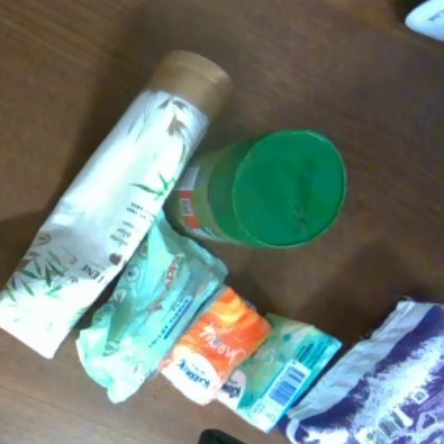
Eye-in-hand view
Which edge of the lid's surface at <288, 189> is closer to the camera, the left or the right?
The left edge.
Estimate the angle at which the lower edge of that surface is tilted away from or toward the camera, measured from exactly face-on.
0°.
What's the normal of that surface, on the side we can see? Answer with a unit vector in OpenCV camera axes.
(0.50, 0.05, -0.86)
